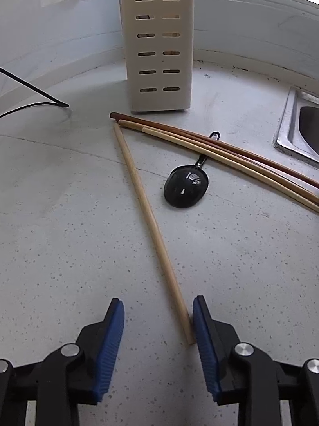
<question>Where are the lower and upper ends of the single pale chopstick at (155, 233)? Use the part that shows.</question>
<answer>(194, 343) and (116, 123)</answer>
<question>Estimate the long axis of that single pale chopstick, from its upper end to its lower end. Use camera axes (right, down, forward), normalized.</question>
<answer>x=0.28, y=0.71, z=-0.65</answer>
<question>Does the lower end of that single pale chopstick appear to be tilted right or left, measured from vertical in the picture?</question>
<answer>right</answer>
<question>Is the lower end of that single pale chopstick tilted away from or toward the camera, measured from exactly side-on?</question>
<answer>toward</answer>
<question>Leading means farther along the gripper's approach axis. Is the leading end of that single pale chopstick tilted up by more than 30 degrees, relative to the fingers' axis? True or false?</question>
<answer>true</answer>
